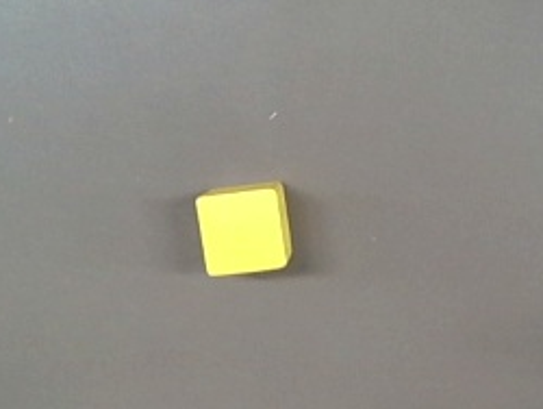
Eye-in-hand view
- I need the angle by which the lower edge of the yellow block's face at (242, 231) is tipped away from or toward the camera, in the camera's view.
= Away from the camera by 8 degrees
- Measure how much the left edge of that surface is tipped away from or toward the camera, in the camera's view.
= Away from the camera by 6 degrees
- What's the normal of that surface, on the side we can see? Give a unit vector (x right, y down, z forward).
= (-0.07, 0.11, -0.99)
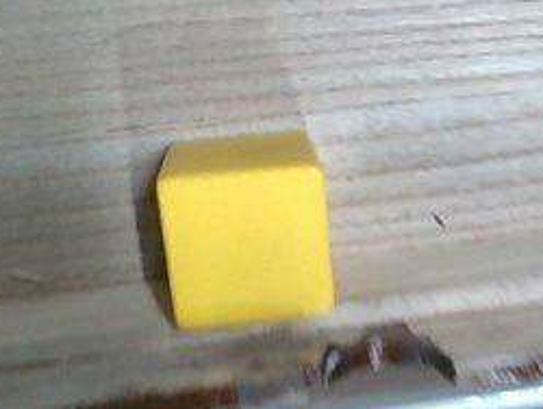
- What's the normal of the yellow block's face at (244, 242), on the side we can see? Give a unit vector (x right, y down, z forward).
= (0.04, 0.32, -0.95)
